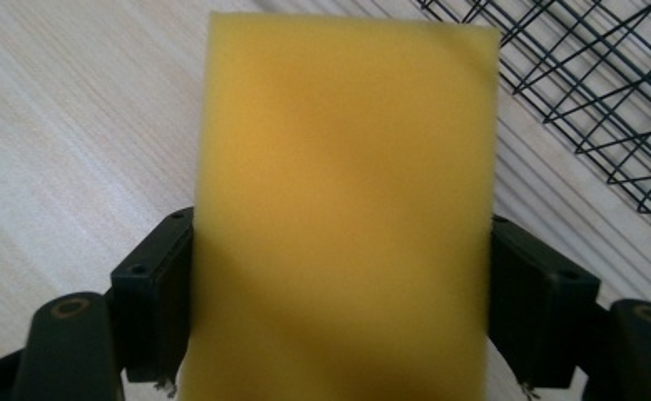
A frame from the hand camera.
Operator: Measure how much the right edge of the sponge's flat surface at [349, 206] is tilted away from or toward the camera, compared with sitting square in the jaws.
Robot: 1 deg toward the camera
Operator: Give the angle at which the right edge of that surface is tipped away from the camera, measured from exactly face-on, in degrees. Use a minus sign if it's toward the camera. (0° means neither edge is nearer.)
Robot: 8
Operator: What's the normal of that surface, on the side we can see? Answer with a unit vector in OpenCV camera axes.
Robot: (0.08, -0.01, -1.00)
